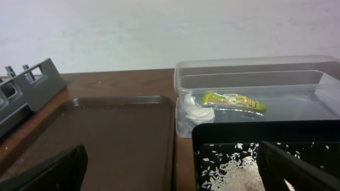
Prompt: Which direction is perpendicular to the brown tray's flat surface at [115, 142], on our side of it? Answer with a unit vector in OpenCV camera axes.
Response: [-0.07, -0.84, -0.53]

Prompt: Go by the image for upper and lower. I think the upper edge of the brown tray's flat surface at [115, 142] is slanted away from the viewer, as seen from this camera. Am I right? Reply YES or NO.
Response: YES

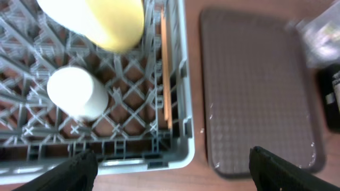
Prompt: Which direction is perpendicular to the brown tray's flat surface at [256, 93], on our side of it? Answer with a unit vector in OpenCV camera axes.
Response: [0.21, -0.23, -0.95]

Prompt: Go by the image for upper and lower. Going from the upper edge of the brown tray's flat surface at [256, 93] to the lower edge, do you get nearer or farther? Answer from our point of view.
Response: nearer

